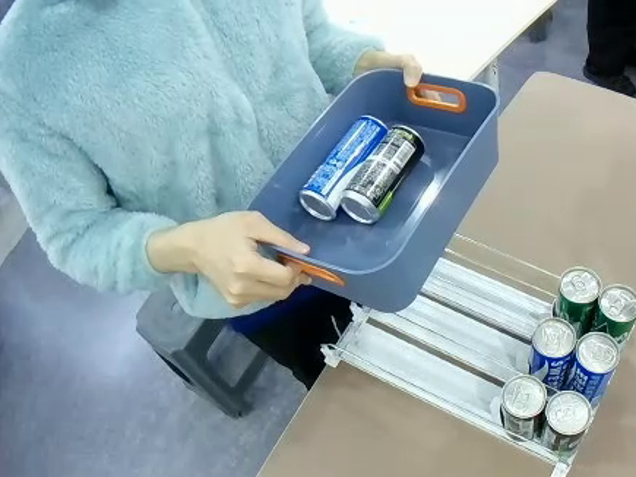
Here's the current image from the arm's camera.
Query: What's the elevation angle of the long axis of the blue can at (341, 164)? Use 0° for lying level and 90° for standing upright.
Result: 4 deg
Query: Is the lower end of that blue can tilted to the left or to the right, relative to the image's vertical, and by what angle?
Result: 36 deg to the left
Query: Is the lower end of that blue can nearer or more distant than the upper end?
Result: nearer
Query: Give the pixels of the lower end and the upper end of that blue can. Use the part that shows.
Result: (308, 212) and (376, 118)
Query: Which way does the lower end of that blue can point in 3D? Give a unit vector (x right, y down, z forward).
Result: (-0.52, 0.79, -0.32)
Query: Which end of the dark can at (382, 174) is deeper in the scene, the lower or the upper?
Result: the upper end
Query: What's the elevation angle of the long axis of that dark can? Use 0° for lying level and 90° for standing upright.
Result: 1 deg
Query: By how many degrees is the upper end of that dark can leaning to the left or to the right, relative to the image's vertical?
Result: 36 deg to the right
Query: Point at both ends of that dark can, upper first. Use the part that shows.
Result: (414, 131) and (352, 217)
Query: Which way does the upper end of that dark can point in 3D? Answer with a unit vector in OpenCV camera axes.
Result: (0.52, -0.77, 0.36)
